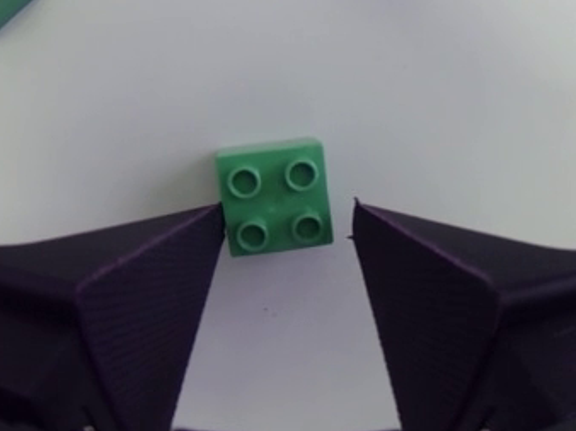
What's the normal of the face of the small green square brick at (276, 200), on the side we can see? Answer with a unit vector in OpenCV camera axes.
x=0.04, y=0.27, z=-0.96

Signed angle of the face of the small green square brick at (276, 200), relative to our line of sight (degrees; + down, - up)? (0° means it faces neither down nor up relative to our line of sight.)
13

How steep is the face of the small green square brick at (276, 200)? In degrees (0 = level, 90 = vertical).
2°.

